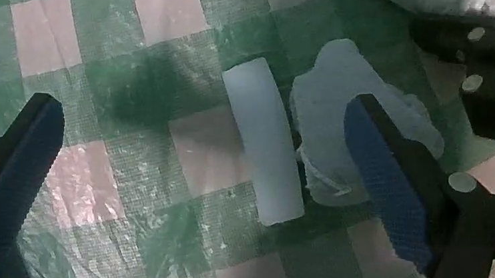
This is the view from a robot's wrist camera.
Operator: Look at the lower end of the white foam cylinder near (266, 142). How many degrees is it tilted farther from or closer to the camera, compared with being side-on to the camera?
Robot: 3 degrees farther
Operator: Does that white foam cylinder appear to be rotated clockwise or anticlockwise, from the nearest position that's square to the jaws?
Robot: anticlockwise
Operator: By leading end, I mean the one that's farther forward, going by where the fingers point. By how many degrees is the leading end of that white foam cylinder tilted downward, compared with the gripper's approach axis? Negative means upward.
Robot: -53
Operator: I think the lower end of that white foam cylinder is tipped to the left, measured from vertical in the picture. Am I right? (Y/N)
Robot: N
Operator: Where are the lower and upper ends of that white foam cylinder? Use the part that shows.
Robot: (285, 222) and (247, 61)
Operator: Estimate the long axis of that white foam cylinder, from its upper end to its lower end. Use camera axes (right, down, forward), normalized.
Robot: (0.23, 0.97, 0.03)
